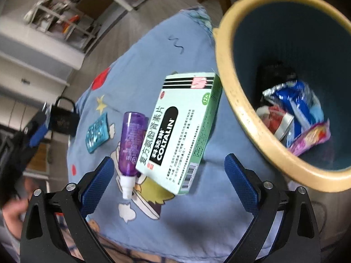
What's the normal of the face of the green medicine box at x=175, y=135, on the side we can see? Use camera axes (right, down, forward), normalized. x=-0.57, y=-0.27, z=-0.77
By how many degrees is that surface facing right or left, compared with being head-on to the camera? Left by 36 deg
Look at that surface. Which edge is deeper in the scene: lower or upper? Upper
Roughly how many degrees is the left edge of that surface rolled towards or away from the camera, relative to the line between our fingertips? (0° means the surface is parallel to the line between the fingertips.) Away by 37 deg
